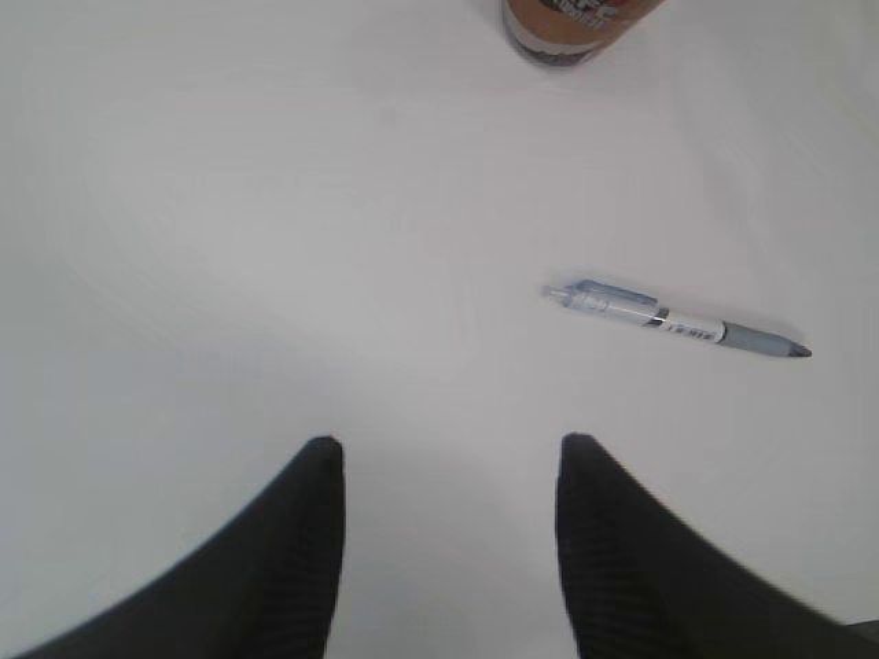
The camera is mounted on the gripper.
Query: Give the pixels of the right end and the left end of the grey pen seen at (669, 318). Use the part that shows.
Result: (810, 356) and (545, 285)
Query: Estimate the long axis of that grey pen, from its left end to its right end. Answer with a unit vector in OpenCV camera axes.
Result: x=0.95, y=0.23, z=0.23
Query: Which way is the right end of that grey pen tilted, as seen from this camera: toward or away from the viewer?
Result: Away
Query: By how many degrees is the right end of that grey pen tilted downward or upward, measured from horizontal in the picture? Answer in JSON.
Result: {"direction": "down", "degrees": 15}
